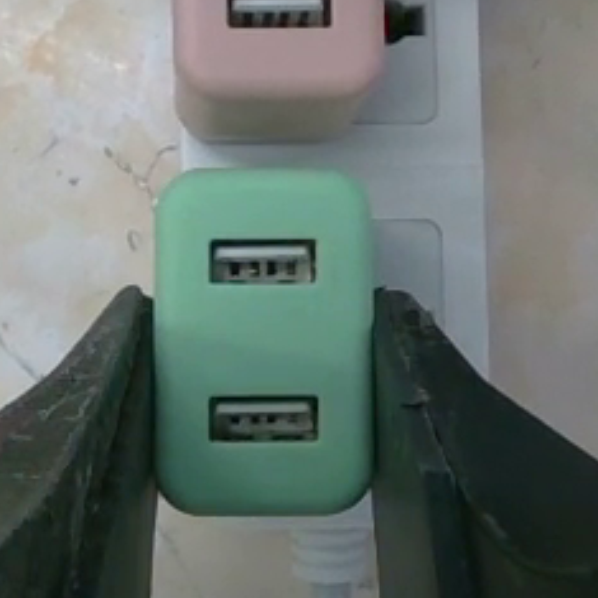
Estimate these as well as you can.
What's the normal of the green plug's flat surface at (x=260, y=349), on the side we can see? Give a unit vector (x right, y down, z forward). x=0.03, y=0.09, z=-1.00
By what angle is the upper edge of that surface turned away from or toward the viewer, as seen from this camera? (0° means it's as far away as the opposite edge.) 8 degrees toward.
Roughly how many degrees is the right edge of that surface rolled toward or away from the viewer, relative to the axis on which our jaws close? 2 degrees away.
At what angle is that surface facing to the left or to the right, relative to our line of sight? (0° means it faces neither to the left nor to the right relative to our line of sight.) 0 degrees.
